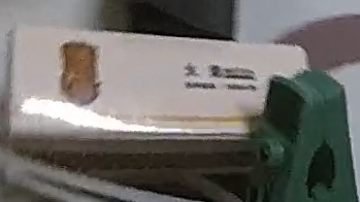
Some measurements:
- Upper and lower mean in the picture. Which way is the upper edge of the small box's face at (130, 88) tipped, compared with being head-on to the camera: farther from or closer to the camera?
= Farther.
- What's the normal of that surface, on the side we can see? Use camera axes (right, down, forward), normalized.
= (0.13, -0.31, -0.94)
